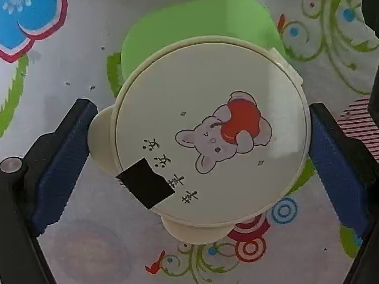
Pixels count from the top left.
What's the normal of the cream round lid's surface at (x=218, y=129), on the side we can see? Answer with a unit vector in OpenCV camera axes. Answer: x=-0.02, y=0.21, z=-0.98
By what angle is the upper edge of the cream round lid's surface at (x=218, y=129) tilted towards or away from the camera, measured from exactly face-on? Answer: 10° towards the camera.
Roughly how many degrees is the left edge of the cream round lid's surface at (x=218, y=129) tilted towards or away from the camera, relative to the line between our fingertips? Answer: 0°.
